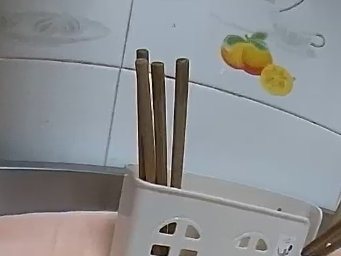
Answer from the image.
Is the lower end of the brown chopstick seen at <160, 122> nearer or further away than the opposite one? further away
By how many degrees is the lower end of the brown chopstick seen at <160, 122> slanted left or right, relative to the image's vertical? right by 2°
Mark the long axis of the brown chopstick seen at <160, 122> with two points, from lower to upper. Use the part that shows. <161, 185> and <157, 61>
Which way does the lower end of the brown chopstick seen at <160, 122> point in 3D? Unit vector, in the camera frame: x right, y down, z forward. [-0.01, 0.86, 0.51]
